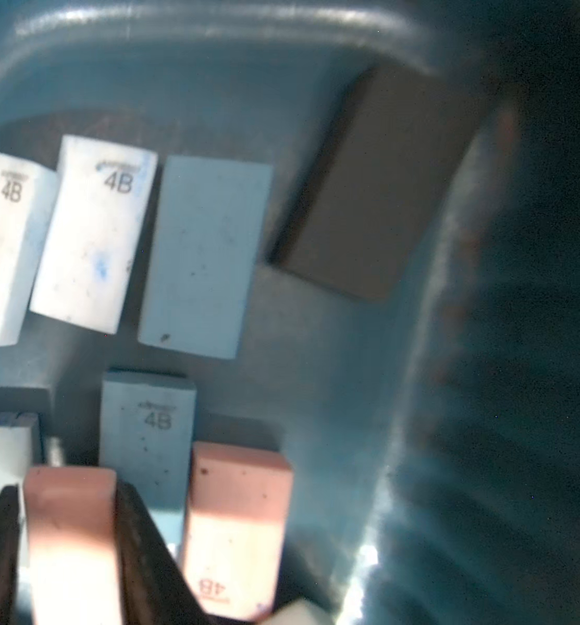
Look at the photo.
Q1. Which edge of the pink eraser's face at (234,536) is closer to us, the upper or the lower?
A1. the upper edge

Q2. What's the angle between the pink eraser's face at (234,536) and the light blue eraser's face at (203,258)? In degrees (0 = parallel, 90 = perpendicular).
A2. 0 degrees

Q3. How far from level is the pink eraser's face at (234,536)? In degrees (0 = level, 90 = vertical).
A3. 1 degree

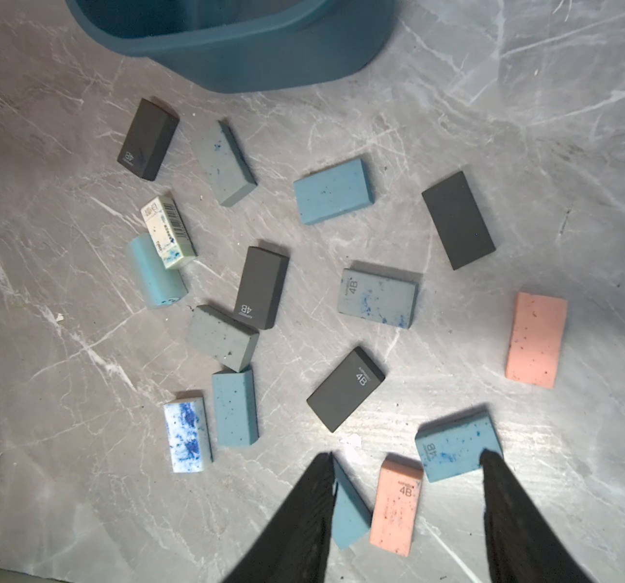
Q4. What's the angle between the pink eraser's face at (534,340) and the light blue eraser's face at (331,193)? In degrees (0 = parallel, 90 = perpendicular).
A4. 2 degrees

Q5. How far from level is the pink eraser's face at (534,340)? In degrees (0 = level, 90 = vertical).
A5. 1 degree

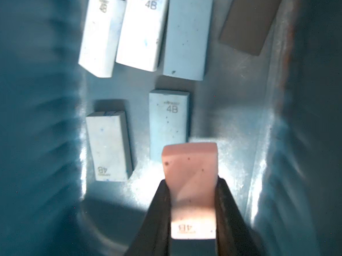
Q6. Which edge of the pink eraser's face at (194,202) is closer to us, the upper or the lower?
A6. the upper edge

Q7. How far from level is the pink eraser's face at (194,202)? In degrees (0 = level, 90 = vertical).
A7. 6 degrees

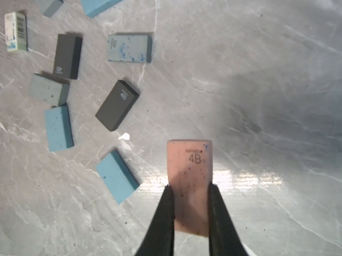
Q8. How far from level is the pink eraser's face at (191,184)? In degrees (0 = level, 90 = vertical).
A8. 7 degrees

